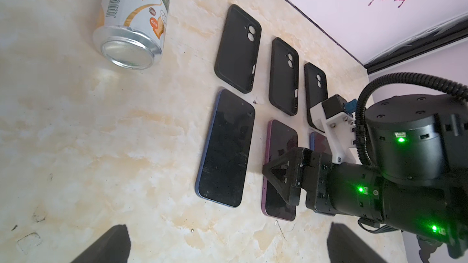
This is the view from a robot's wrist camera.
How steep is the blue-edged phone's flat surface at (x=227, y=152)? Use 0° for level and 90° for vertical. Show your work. Normal (right, down, forward): (0.61, -0.20, -0.76)
Up: (0.63, -0.21, -0.75)
Result: 1 deg
